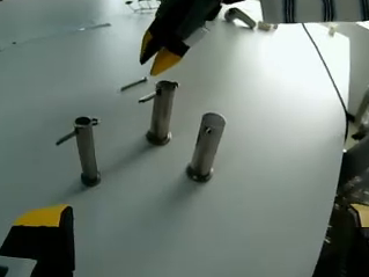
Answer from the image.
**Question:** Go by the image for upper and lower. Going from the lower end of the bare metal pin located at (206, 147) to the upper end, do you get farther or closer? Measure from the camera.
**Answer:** closer

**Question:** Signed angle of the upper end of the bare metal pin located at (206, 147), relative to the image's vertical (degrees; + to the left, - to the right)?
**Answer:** -15

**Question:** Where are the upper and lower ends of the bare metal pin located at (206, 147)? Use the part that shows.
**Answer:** (215, 113) and (197, 181)

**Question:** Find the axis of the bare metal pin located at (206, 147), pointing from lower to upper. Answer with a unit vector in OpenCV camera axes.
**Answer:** x=0.14, y=-0.75, z=-0.64

